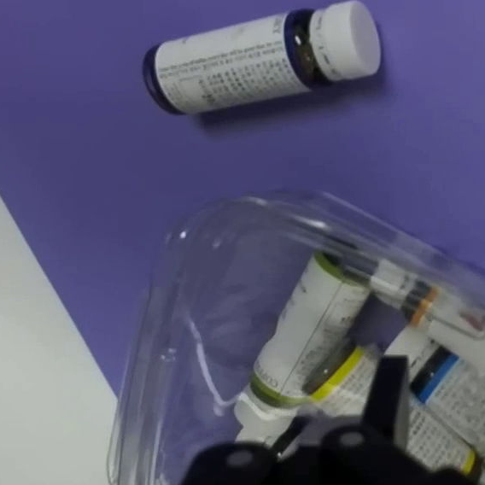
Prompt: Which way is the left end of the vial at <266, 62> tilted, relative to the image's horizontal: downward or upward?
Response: Down.

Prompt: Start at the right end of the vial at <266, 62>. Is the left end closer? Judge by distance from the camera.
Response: No.

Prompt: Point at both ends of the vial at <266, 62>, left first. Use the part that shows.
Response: <144, 82> and <379, 43>

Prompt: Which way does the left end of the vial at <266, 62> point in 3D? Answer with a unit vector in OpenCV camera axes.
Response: [-0.81, 0.08, 0.58]

